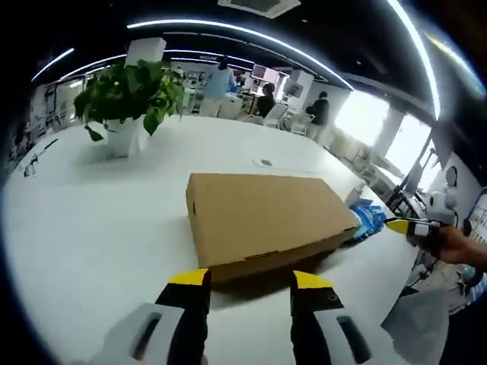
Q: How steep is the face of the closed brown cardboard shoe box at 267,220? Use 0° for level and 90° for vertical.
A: 4°
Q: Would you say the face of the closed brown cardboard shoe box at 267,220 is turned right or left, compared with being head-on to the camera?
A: right
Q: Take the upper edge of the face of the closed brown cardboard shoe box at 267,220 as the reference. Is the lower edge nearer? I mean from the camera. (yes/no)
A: yes
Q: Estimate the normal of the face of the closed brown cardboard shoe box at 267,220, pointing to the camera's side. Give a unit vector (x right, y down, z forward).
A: x=0.23, y=-0.76, z=-0.61
